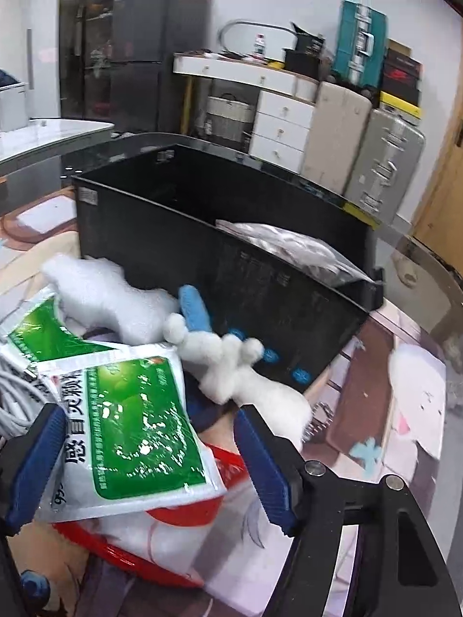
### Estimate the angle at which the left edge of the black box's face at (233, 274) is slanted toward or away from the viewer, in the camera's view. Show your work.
Normal (right, down, forward): [-0.42, 0.54, -0.73]
Result: 27 deg away from the viewer

